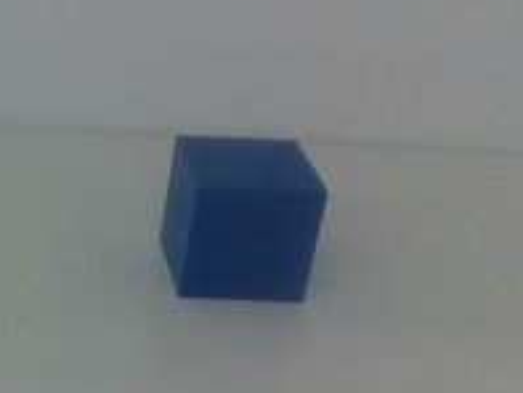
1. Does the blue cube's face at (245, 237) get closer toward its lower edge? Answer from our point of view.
Nope.
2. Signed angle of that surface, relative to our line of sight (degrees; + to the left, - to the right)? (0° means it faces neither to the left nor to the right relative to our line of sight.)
-10
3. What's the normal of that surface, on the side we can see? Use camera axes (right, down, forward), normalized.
x=0.16, y=0.51, z=-0.85
